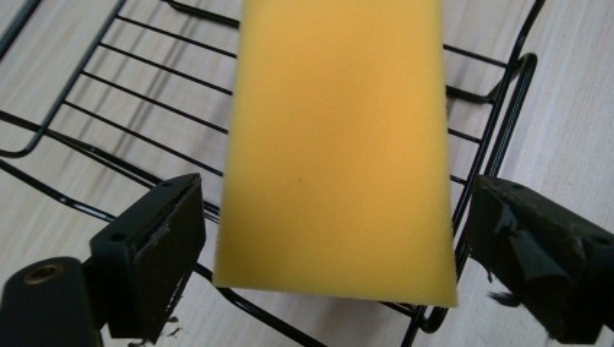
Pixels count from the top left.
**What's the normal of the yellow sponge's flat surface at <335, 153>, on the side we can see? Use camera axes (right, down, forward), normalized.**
x=-0.13, y=-0.19, z=-0.97

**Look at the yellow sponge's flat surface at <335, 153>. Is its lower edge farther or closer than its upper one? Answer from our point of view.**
Closer

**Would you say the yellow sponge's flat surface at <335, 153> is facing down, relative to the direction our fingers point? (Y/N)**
N

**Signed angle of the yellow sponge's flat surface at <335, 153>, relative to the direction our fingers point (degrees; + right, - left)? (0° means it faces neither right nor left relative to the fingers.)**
-8

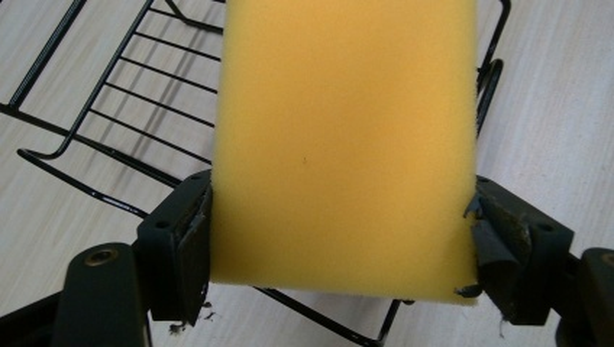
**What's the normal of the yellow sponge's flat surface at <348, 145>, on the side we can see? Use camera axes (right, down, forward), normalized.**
x=-0.05, y=-0.04, z=-1.00

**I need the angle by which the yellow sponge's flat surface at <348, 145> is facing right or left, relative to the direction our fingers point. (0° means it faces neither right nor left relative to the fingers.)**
Left by 3 degrees

